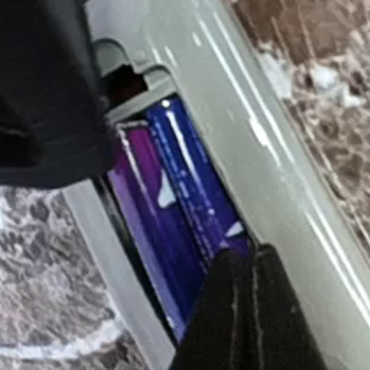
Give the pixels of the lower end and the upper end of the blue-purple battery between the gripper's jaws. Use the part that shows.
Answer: x=232, y=257 and x=158, y=102
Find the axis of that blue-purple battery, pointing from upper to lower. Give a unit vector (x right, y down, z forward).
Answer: [0.41, 0.91, -0.07]
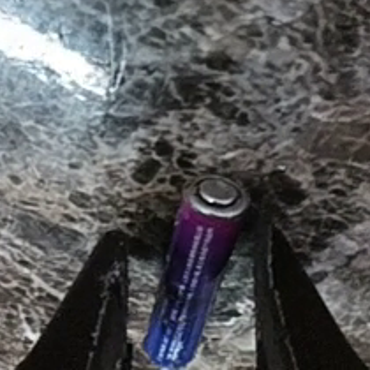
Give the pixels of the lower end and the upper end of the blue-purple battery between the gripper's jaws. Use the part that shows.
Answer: x=162, y=367 and x=224, y=178
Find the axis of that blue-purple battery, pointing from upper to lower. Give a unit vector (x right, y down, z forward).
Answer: [-0.21, 0.80, 0.57]
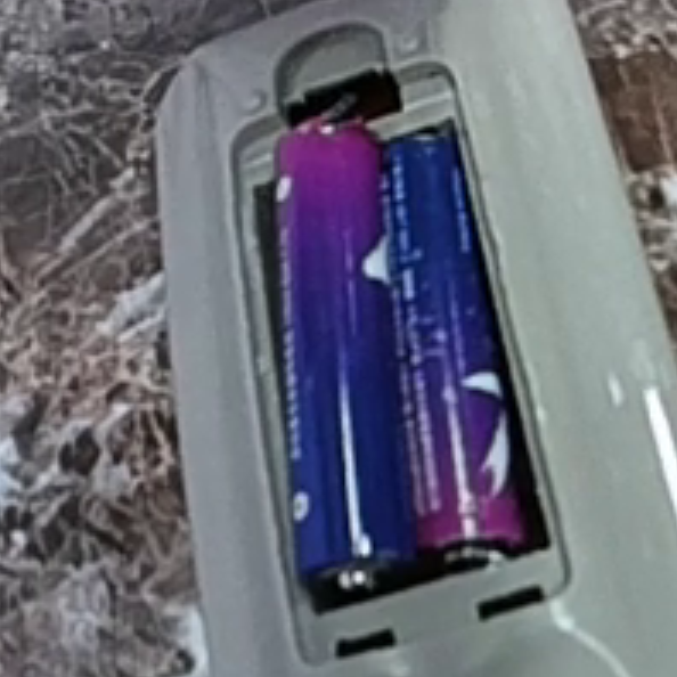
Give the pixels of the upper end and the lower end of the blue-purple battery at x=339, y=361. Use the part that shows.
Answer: x=329, y=126 and x=357, y=596
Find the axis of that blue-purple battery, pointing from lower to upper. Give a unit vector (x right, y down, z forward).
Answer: [-0.06, -0.87, 0.48]
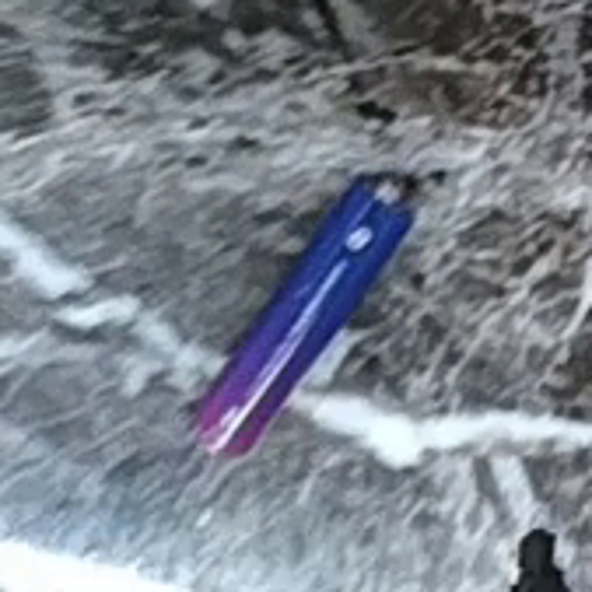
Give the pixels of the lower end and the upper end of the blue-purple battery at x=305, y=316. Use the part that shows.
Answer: x=208, y=448 and x=399, y=182
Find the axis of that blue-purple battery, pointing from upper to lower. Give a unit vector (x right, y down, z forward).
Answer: [-0.54, 0.78, 0.32]
